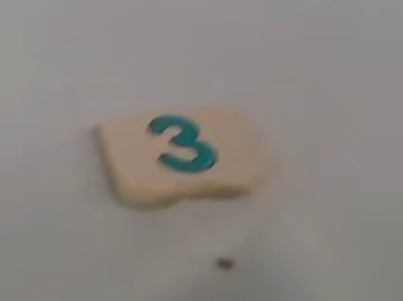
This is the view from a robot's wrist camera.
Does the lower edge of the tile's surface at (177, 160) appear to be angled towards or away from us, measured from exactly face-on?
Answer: towards
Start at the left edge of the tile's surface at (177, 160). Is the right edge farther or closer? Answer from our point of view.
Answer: farther
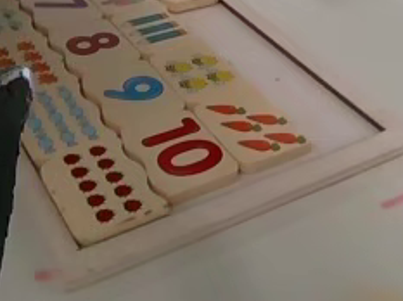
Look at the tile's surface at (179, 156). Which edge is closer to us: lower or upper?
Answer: lower
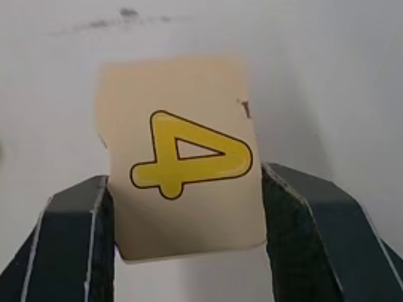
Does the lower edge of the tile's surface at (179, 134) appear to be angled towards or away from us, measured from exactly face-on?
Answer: towards
